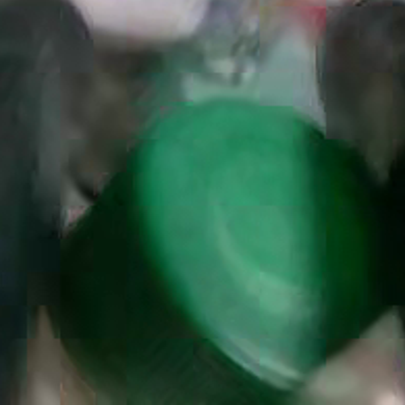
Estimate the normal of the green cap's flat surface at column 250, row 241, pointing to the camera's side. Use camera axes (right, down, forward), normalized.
x=0.39, y=-0.49, z=-0.78
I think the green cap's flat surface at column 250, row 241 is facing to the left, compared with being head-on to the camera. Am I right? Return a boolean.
False
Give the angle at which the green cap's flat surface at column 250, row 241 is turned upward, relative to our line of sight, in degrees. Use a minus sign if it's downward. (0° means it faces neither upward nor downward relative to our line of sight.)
30
